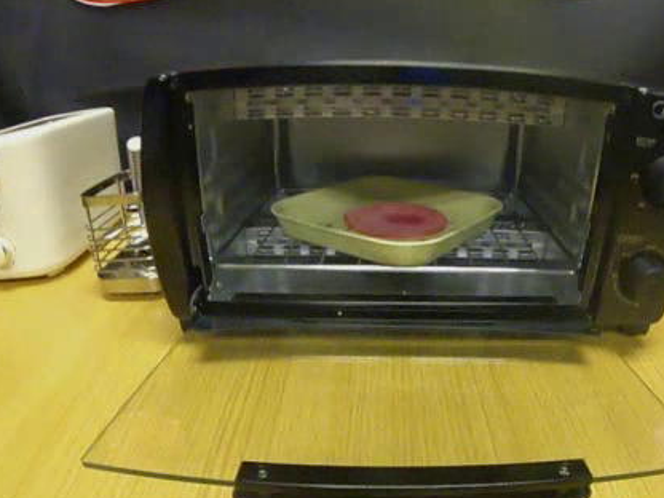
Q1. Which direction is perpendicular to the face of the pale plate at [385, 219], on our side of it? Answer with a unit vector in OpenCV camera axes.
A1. (-0.06, -0.89, -0.45)

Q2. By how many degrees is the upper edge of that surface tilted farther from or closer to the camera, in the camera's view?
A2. 67 deg farther from the camera

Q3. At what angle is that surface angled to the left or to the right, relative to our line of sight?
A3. 1 deg to the left

